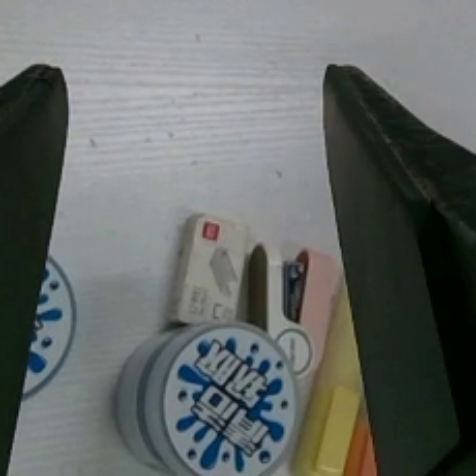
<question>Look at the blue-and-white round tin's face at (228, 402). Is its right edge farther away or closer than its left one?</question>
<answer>farther away</answer>
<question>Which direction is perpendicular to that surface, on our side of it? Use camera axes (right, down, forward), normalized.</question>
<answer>[0.32, -0.19, -0.93]</answer>
